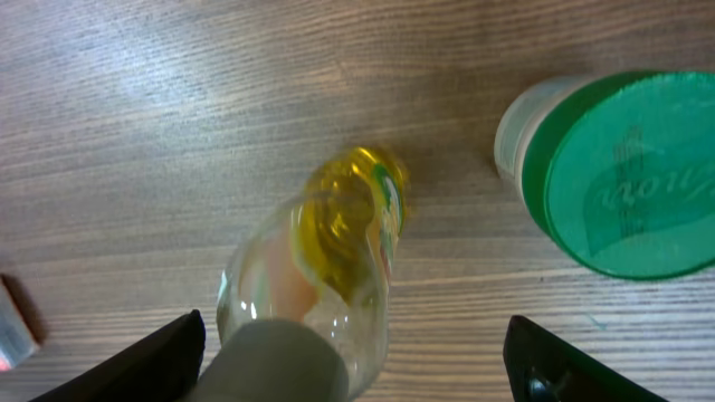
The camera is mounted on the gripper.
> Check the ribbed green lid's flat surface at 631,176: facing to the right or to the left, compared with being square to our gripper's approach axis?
to the left
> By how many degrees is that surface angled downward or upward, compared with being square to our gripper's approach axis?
upward by 5 degrees
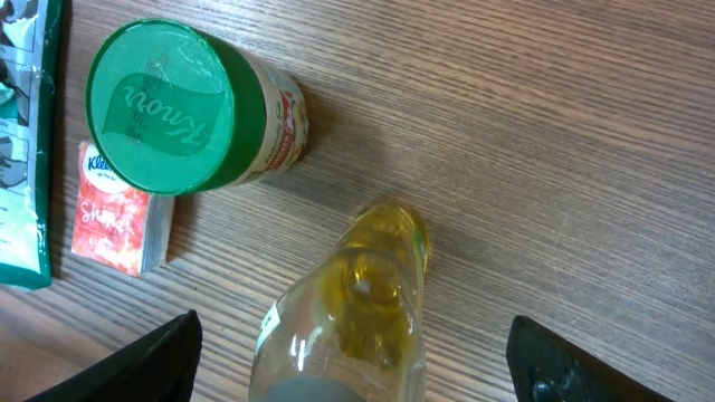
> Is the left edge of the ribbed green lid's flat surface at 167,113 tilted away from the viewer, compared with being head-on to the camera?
yep
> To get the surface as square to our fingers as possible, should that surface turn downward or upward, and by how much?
turn it downward by 15 degrees
